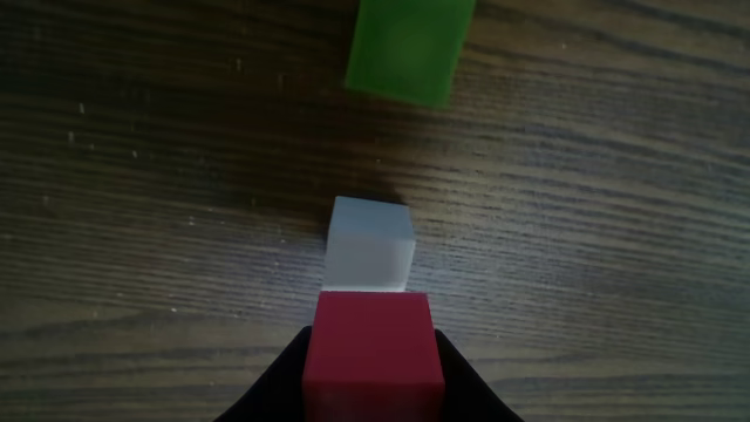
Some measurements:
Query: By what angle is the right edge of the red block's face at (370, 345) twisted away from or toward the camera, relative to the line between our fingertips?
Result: away by 3 deg
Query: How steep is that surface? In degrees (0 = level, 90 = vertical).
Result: 84 deg
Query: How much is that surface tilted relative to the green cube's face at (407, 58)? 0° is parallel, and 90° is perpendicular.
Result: 82 deg
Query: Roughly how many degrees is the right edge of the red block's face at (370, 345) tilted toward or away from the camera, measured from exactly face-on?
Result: away by 3 deg
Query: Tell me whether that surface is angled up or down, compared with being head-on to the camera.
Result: up
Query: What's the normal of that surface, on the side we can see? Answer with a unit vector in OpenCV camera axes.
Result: (0.04, -0.87, -0.49)
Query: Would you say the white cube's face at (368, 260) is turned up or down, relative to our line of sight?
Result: down
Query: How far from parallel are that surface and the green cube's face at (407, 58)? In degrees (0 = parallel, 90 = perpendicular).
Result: 4 deg
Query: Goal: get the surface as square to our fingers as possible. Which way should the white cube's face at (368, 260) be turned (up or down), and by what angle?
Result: turn it down by 6 deg
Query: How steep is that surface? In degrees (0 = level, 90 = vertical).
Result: 4 deg
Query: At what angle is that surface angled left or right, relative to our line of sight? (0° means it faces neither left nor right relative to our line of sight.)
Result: left by 3 deg
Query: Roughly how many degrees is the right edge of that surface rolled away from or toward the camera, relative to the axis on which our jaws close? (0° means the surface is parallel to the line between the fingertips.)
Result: away by 1 deg
